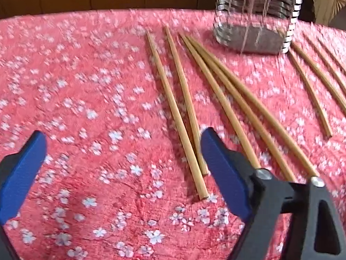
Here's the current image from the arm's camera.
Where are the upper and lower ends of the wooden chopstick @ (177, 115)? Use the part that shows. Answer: (146, 33) and (203, 199)
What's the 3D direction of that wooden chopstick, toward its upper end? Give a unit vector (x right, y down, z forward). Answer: x=-0.24, y=-0.78, z=0.58
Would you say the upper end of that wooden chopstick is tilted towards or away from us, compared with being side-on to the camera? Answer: away
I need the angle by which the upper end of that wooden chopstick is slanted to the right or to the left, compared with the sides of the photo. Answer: left by 19°
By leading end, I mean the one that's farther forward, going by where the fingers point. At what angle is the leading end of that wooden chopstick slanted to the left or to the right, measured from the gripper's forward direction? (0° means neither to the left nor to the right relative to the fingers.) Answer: left by 5°
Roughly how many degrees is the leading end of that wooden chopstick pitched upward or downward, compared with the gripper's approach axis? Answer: up by 21°
